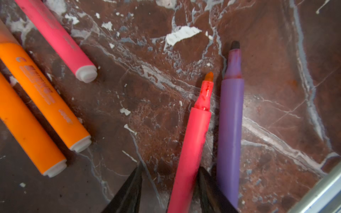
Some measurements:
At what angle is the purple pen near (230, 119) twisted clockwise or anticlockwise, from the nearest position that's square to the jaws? 2 degrees clockwise
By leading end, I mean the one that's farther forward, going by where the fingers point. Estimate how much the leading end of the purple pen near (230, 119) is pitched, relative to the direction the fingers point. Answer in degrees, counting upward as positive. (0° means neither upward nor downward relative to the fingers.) 66
